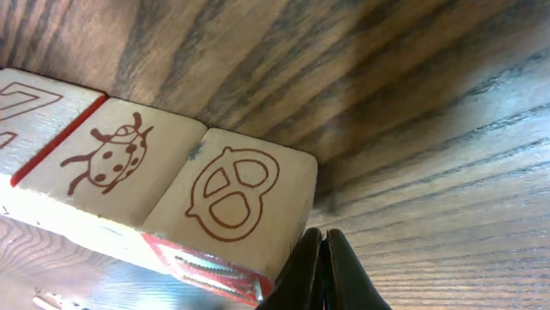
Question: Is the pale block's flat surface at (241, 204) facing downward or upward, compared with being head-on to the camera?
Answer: Up.

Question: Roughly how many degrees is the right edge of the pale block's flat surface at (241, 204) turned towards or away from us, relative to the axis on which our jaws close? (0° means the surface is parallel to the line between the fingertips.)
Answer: Away by 6 deg.

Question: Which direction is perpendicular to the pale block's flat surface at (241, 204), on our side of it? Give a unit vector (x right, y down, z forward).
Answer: [-0.01, -0.56, -0.83]

